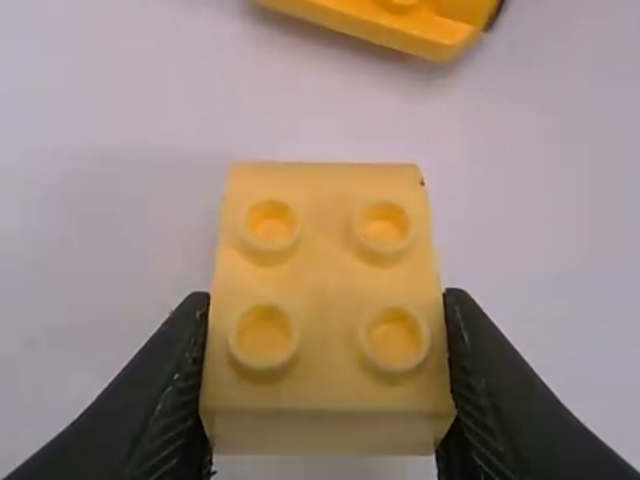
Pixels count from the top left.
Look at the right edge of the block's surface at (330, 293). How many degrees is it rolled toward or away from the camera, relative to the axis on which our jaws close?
Toward the camera by 1°.

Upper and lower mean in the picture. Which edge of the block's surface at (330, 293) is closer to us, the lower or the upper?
The lower edge.

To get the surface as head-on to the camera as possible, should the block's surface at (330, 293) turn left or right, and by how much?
Turn it right by 1°.

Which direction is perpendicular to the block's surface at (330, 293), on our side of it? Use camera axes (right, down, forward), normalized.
(-0.02, -0.40, -0.92)

